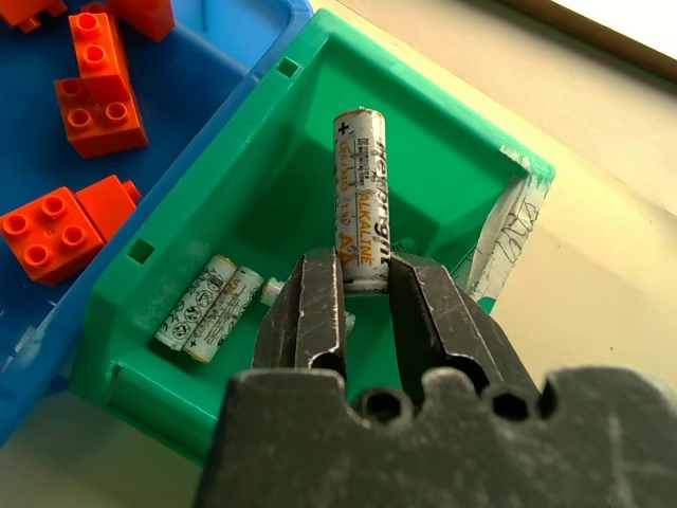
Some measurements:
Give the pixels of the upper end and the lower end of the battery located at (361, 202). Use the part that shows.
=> (360, 108) and (363, 293)
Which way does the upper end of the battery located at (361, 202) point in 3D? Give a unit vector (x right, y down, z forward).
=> [0.00, -0.94, 0.34]
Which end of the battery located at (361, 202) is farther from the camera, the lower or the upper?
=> Upper
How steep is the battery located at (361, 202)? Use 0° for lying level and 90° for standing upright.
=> 5°
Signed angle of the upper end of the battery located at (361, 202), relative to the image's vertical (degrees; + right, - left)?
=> -1
